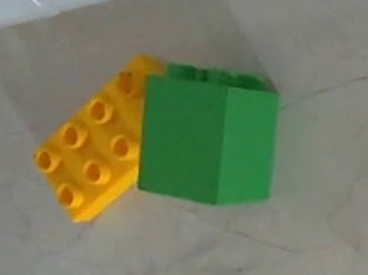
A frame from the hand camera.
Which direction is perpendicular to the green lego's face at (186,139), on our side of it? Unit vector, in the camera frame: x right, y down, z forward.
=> [-0.59, 0.00, -0.80]
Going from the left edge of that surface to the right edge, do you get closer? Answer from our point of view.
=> yes
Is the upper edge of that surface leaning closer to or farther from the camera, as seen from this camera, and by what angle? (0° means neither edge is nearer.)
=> 0°
